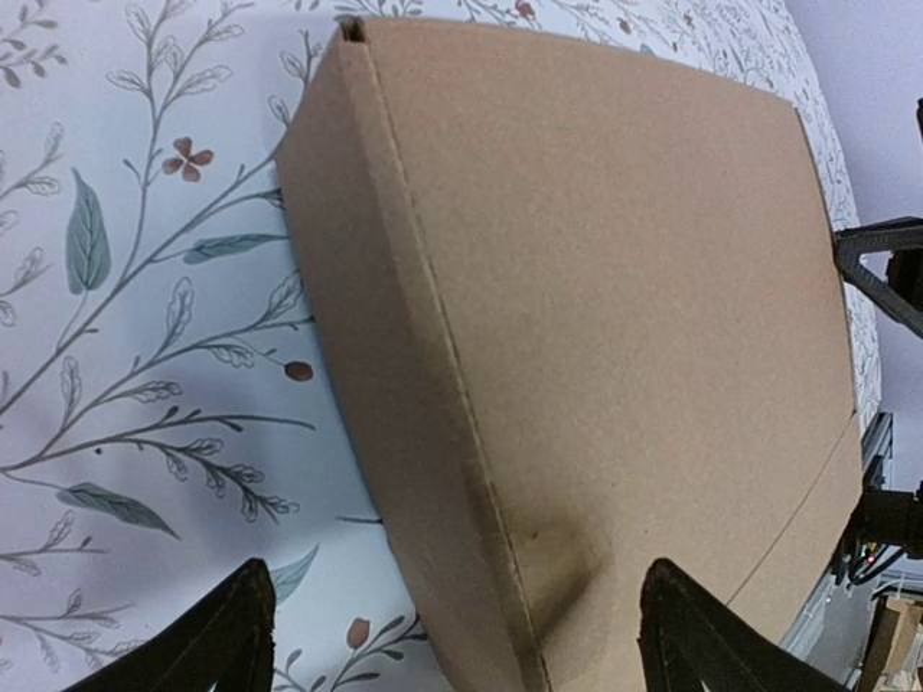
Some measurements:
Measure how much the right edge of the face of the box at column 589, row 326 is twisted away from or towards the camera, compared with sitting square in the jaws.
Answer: 31° away
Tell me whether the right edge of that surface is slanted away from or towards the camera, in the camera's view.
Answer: away
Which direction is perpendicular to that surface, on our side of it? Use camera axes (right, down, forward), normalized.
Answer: [0.52, -0.07, -0.85]
